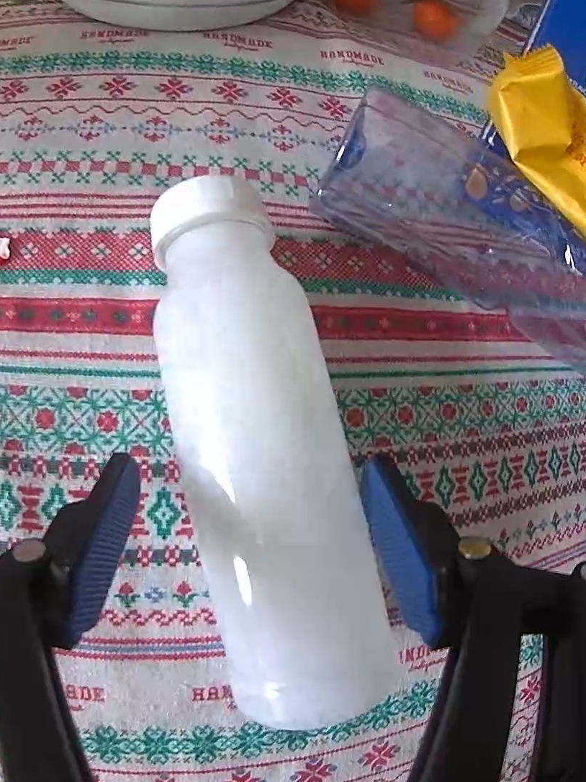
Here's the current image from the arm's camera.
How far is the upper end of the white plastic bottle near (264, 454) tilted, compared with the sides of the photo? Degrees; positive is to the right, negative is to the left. -14
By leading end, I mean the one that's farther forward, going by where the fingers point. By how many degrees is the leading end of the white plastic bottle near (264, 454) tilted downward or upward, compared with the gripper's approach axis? up by 55 degrees
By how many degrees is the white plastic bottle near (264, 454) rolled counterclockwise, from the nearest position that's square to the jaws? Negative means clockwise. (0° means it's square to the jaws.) 16
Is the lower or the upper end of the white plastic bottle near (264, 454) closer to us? lower
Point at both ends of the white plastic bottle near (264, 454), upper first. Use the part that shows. (197, 177) and (332, 725)
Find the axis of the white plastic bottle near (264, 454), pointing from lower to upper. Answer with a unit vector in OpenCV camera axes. x=-0.26, y=-0.94, z=0.22
